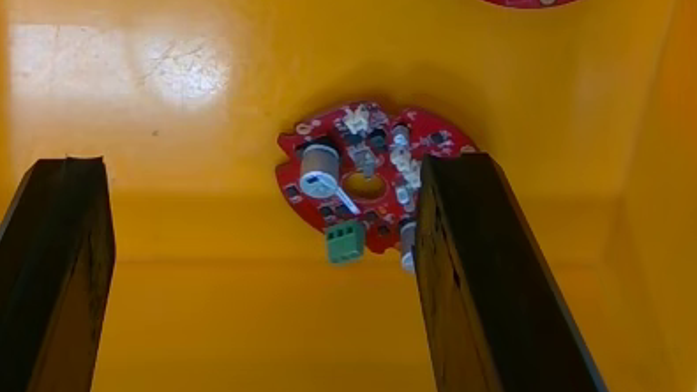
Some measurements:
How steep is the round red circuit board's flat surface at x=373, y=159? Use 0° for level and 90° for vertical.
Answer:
8°.
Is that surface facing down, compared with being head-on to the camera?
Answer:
Yes.
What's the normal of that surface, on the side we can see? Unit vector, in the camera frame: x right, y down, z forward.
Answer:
x=0.04, y=0.80, z=-0.60
